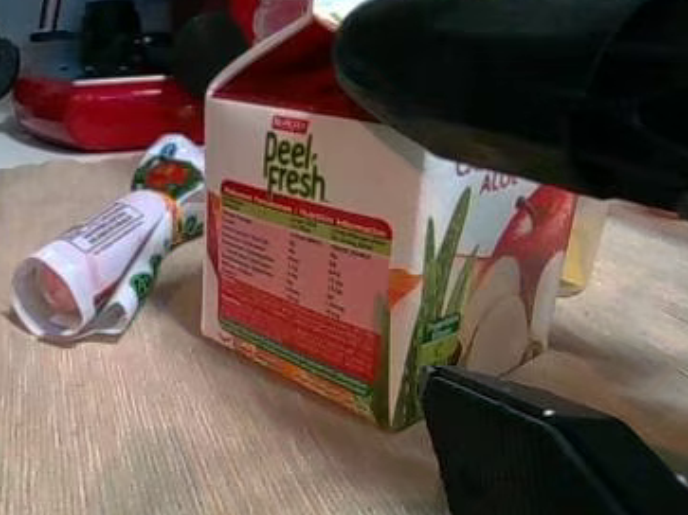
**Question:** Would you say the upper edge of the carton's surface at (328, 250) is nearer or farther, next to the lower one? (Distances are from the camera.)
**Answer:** Nearer.

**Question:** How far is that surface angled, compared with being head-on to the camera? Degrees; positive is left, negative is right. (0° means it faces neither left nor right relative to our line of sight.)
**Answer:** 40

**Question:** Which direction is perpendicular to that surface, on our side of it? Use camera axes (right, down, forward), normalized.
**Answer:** (-0.61, 0.25, -0.75)

